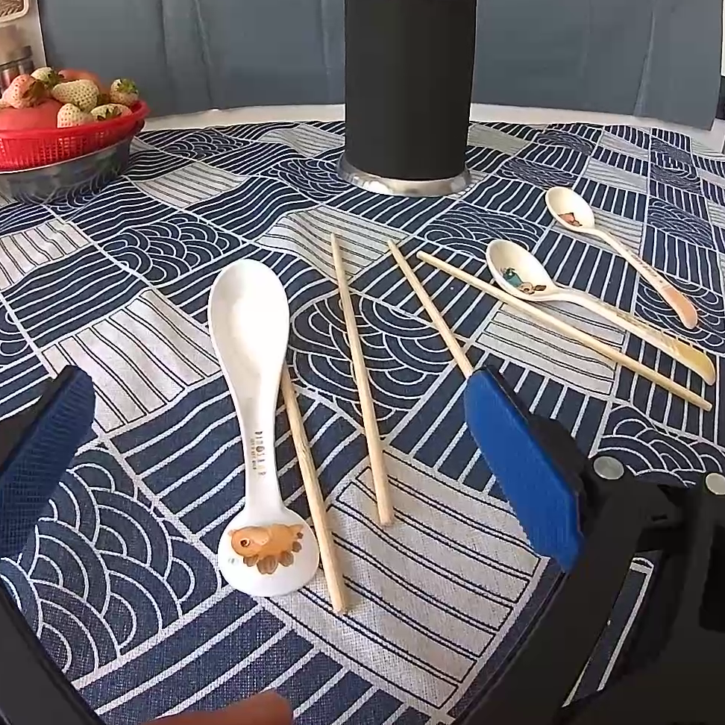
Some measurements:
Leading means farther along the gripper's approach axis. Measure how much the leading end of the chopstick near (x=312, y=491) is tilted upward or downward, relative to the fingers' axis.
Up by 14 deg.

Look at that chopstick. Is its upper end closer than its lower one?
Nope.

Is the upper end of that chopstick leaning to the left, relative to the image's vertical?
Yep.

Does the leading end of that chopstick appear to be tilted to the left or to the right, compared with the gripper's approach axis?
Left.

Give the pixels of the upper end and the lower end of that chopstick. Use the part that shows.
(x=283, y=366) and (x=343, y=613)

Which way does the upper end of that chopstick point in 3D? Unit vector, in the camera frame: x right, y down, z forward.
(-0.29, -0.69, 0.66)

